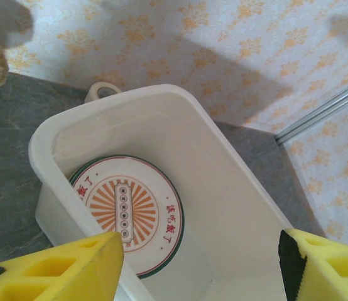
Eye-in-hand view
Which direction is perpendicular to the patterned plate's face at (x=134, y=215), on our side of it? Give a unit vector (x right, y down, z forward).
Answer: x=0.51, y=-0.47, z=-0.71
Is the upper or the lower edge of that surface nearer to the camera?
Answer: Lower.
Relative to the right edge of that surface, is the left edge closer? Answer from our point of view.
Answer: Yes.
